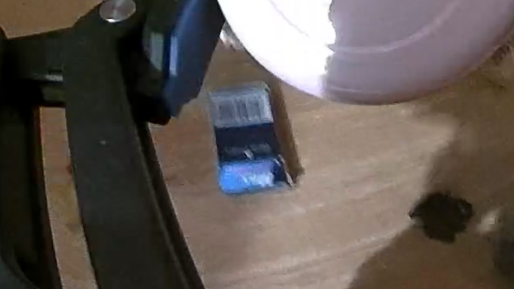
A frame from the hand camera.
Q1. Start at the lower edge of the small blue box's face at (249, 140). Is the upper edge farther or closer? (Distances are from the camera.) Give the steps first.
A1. Normal (right, down, forward): [-0.17, -0.28, -0.94]
Result: farther

